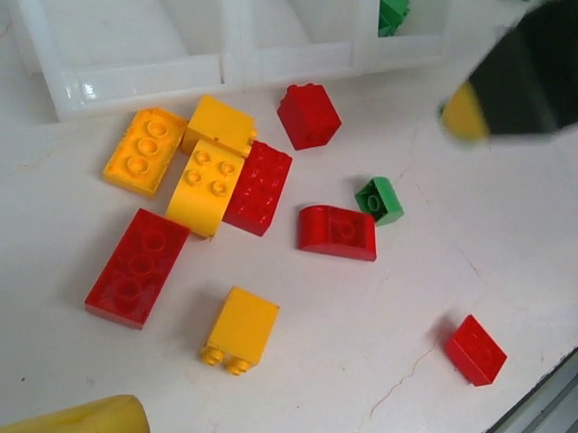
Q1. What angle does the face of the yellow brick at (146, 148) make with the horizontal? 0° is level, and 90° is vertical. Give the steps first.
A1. Normal (right, down, forward): [0.38, -0.37, -0.85]
Up: [0.35, -0.41, -0.84]
Result: 3 degrees

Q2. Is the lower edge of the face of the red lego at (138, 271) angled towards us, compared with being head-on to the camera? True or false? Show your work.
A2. Normal (right, down, forward): [0.38, -0.36, -0.85]
Result: true

